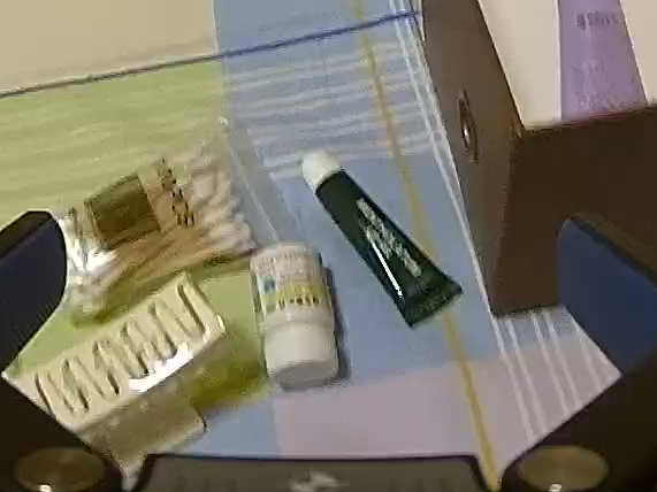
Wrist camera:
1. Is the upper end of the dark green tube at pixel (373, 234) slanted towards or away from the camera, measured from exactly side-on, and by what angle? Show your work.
Ends: upper (306, 154); lower (440, 313)
Axis, lower to upper (right, down, forward): [-0.58, -0.73, 0.35]
Result: 19 degrees away from the camera
